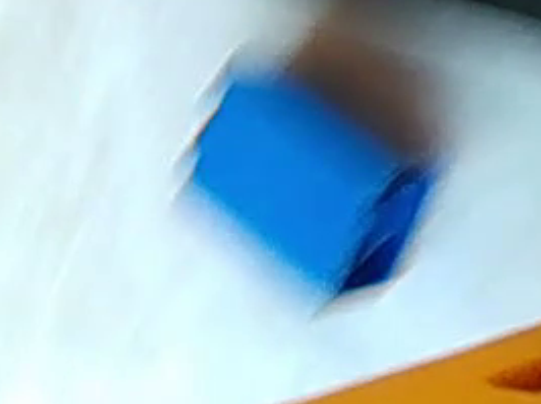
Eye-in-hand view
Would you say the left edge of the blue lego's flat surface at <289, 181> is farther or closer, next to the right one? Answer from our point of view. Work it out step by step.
Normal (right, down, forward): [-0.54, 0.08, -0.84]
Result: Farther.
